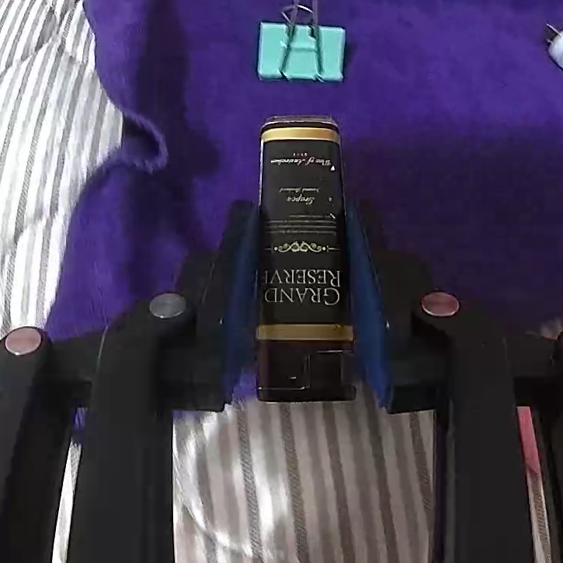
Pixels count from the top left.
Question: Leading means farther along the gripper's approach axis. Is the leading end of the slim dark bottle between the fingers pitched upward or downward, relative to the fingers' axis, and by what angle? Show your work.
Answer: Ends: upper column 303, row 117; lower column 307, row 401
Axis, lower to upper (right, down, forward): x=0.01, y=-0.98, z=0.20
Fingers: x=0.03, y=-0.62, z=0.79
Result: up by 40 degrees

